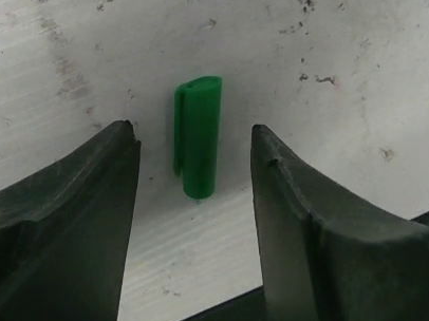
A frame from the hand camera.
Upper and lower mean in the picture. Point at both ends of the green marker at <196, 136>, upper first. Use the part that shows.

<198, 75> and <194, 199>

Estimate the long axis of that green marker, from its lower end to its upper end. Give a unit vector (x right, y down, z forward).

(0.04, -0.84, -0.53)

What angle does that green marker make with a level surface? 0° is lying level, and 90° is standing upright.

4°.

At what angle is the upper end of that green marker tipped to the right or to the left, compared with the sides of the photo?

To the right by 2°.

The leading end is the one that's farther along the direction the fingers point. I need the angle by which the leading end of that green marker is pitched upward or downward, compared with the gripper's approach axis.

Upward by 62°.

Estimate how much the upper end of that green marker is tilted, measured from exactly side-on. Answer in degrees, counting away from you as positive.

-30

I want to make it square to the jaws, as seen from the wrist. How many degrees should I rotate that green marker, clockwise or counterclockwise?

Turn it counterclockwise by 2°.

